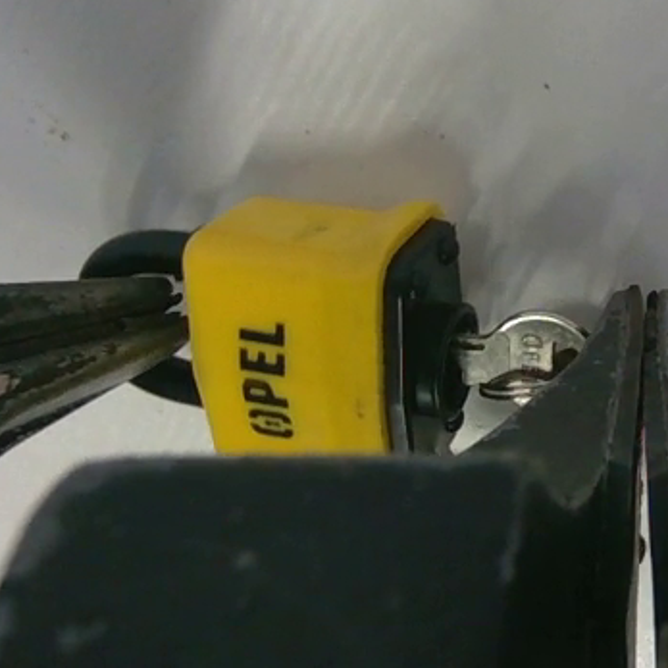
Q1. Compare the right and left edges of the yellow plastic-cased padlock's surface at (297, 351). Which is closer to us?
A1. Right.

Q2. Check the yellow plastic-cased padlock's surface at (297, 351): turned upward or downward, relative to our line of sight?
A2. Down.

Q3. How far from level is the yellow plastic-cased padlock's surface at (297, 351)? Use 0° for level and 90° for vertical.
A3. 6 degrees.

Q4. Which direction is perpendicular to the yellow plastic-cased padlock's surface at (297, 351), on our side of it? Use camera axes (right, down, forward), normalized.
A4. x=-0.44, y=0.45, z=-0.77

